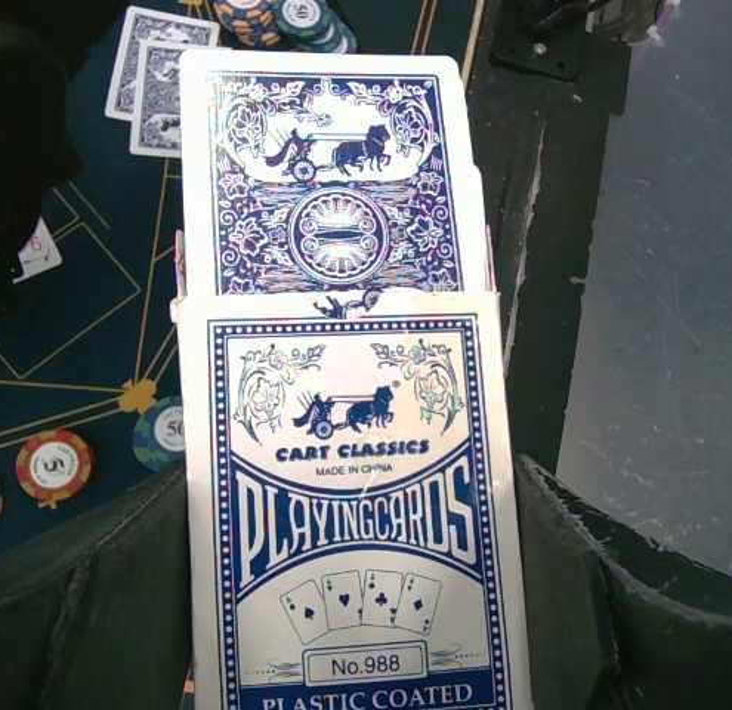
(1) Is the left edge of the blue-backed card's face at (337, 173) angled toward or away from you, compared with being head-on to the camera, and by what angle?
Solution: 5 degrees toward
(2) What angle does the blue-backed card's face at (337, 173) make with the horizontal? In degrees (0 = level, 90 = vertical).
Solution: 1 degree
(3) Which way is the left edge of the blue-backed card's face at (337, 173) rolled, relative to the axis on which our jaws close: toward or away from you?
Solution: toward
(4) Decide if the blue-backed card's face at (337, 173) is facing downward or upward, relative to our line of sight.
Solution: up
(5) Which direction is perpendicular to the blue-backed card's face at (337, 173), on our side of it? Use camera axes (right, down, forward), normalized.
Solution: [0.11, -0.22, -0.97]
